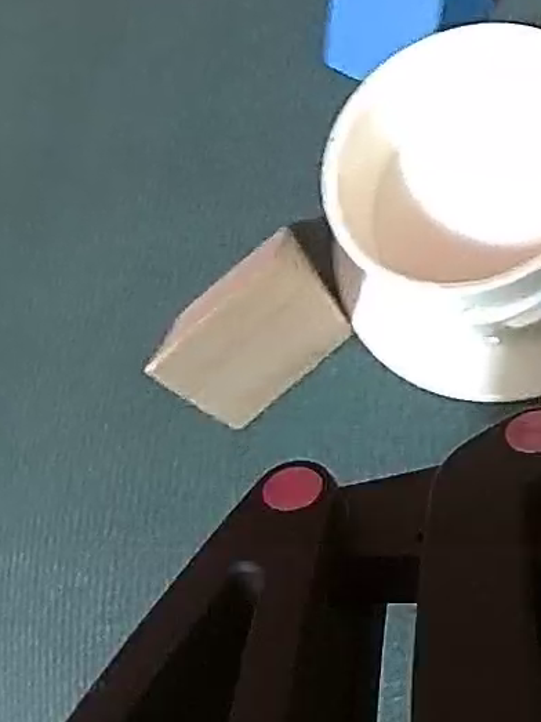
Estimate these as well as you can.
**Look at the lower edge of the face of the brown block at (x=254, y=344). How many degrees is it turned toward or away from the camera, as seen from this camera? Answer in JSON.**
{"direction": "away", "degrees": 45}

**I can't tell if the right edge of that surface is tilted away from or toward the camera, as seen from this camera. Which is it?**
Away

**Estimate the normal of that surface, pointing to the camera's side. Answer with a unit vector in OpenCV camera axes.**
(0.38, 0.67, -0.63)

